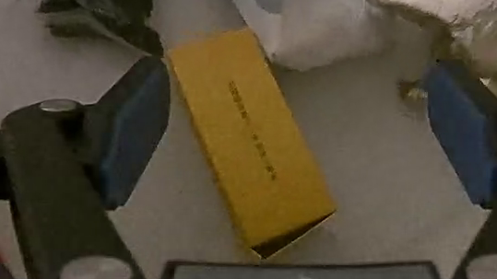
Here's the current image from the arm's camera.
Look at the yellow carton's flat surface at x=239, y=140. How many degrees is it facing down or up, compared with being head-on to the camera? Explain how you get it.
Normal (right, down, forward): x=0.07, y=-0.24, z=-0.97
Result: 14 degrees up
